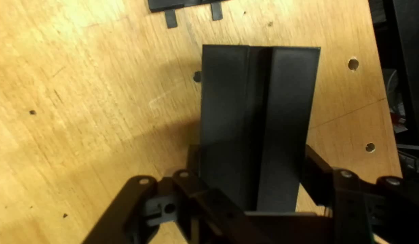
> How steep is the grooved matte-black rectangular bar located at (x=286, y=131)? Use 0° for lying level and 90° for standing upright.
3°.
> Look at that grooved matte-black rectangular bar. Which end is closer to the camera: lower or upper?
The upper end.
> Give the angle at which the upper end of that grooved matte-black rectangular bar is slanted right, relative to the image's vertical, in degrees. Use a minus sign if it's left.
7
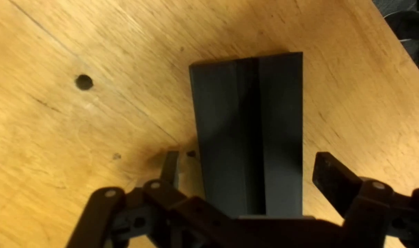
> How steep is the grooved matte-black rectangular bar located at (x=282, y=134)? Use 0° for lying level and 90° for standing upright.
1°.
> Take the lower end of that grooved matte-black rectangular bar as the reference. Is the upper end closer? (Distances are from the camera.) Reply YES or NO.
YES
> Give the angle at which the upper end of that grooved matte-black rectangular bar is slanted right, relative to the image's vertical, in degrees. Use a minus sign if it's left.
-2
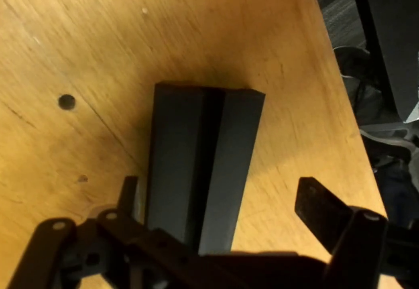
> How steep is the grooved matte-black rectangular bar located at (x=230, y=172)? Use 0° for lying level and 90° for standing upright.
2°.
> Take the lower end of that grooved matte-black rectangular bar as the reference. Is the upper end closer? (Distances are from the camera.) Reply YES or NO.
YES
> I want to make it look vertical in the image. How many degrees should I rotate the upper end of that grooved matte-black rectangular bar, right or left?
Turn it 12° left.
